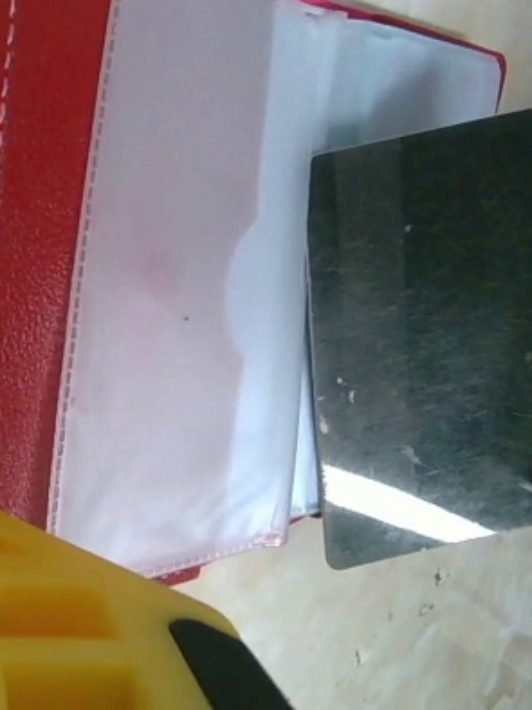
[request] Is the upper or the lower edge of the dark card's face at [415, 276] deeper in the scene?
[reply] lower
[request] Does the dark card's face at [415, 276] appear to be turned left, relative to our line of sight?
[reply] no
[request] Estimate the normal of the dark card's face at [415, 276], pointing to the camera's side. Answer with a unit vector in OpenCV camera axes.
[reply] x=0.15, y=0.28, z=-0.95
